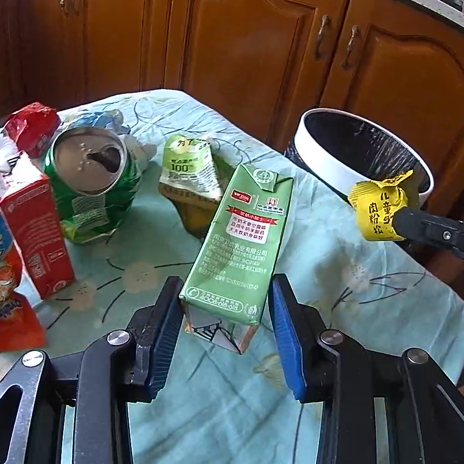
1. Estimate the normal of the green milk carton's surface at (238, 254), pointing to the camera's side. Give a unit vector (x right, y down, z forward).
[0.08, -0.62, -0.78]
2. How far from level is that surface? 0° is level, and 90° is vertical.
7 deg
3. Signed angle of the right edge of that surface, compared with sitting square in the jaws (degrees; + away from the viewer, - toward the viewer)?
2
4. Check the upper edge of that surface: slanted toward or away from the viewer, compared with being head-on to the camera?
away
